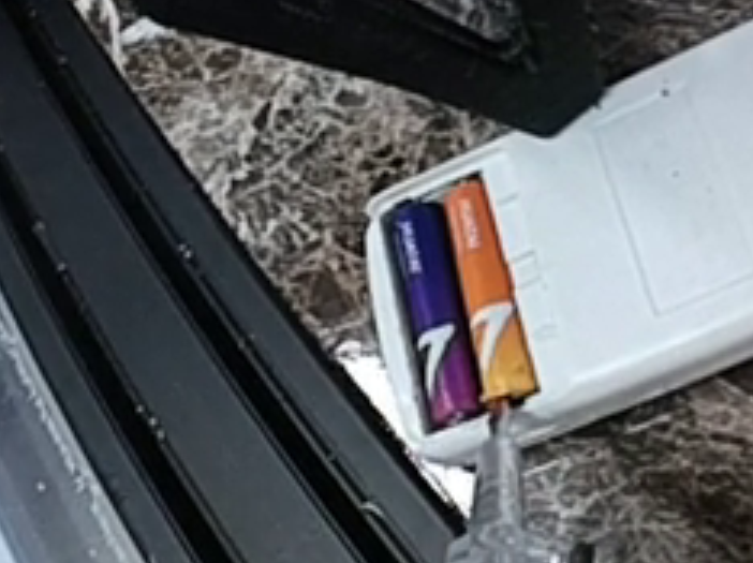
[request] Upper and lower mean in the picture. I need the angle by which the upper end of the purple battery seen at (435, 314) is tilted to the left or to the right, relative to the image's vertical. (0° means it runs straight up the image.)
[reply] 12 deg to the left.
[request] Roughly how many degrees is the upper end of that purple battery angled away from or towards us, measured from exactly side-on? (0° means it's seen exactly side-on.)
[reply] 22 deg away from us.
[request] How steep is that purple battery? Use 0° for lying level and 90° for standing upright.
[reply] 1 deg.
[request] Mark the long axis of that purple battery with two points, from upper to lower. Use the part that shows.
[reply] (412, 203) and (460, 425)
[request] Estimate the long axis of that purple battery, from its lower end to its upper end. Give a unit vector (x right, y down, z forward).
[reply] [-0.17, -0.90, 0.41]
